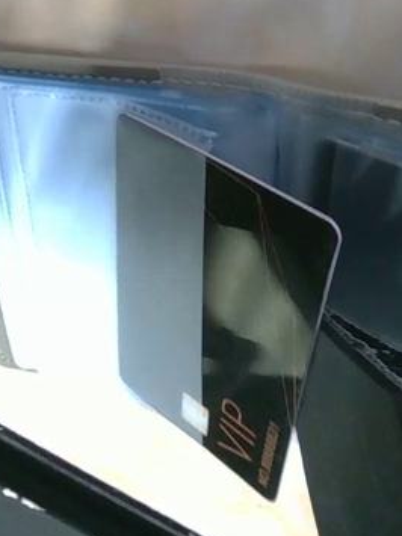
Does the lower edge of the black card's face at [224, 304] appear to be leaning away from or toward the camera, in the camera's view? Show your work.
Normal (right, down, forward): [-0.66, 0.43, -0.62]
Result: away
